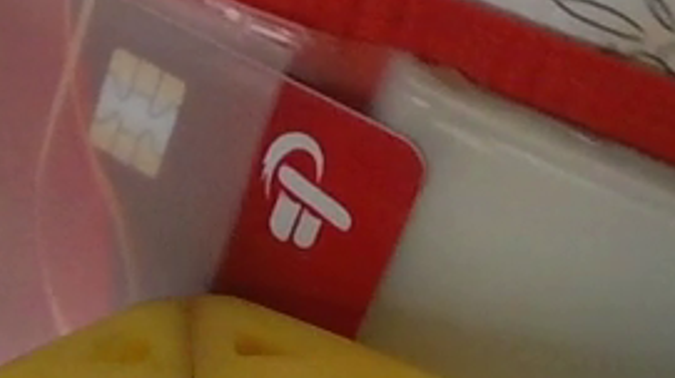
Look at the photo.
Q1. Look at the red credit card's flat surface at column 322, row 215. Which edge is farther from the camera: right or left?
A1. left

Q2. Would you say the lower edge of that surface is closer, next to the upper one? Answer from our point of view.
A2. no

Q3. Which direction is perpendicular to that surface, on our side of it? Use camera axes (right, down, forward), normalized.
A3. x=-0.30, y=0.37, z=-0.88

